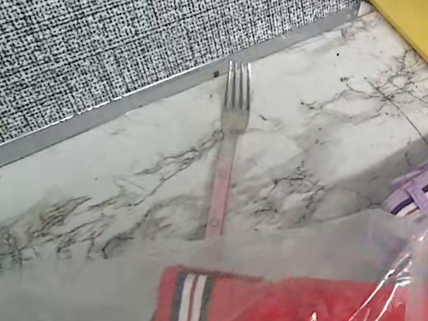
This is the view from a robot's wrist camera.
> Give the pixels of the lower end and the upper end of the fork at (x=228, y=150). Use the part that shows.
(x=211, y=238) and (x=244, y=61)
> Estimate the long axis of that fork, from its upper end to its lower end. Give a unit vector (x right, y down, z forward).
[-0.17, 0.79, -0.59]
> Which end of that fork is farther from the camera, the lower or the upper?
The upper end
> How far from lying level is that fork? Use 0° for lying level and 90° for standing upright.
0 degrees
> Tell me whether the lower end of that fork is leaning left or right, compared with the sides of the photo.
Left
